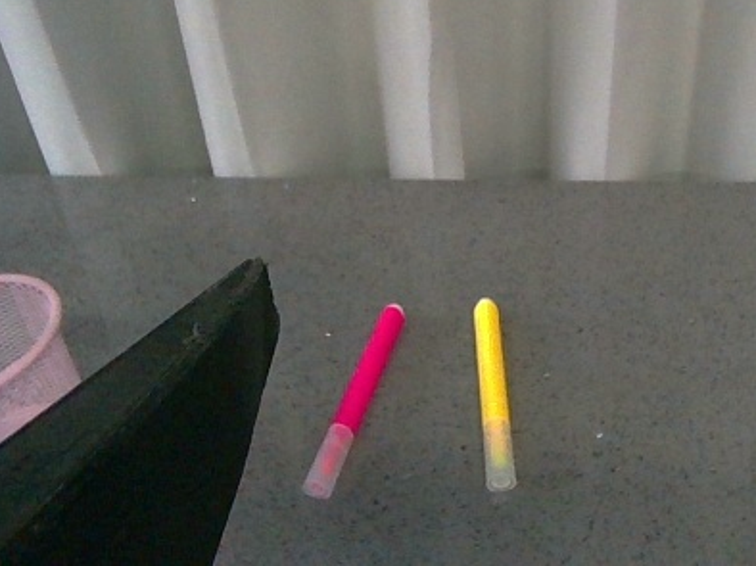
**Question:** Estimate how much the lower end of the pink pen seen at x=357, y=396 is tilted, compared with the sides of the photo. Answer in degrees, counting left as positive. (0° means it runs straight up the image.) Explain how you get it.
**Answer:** Ends: lower x=312, y=497; upper x=398, y=305
Result: 24

